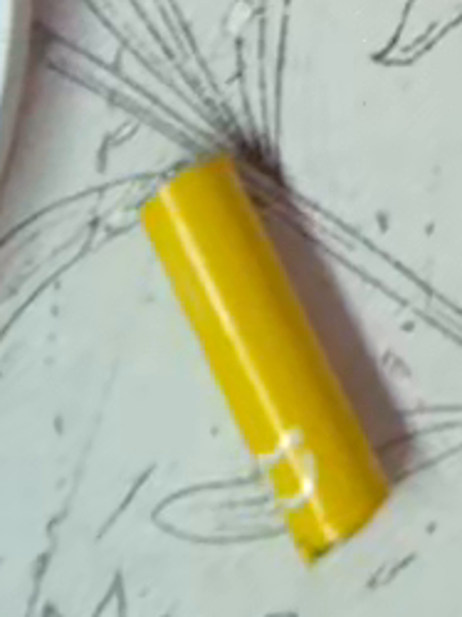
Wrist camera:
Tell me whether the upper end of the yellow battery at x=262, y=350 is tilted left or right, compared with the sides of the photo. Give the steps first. Ends: upper x=179, y=172; lower x=350, y=536
Result: left
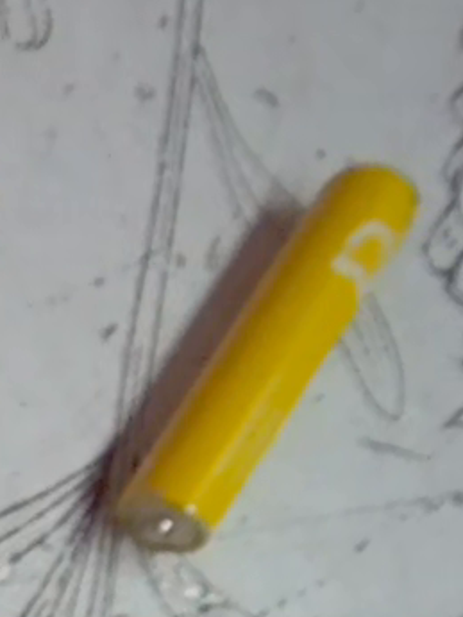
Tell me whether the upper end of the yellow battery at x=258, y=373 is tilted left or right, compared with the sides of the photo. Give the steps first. Ends: upper x=383, y=168; lower x=150, y=548
Result: right
